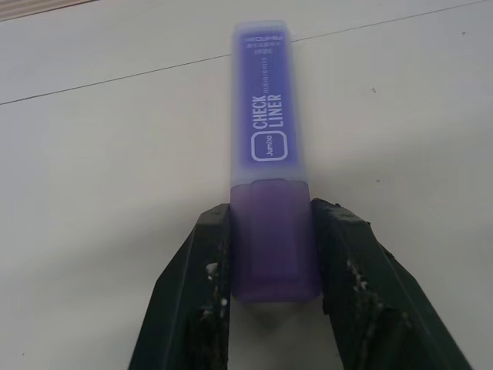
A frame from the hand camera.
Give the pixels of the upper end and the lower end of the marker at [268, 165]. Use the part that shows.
[259, 22] and [276, 301]

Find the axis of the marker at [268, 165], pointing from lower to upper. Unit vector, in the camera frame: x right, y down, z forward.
x=-0.02, y=-0.89, z=0.46

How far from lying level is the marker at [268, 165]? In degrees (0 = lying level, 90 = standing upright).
1 deg.

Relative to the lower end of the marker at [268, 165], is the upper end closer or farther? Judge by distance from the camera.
Farther.

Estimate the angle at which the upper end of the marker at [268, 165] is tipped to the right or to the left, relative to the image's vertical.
Left by 3 deg.

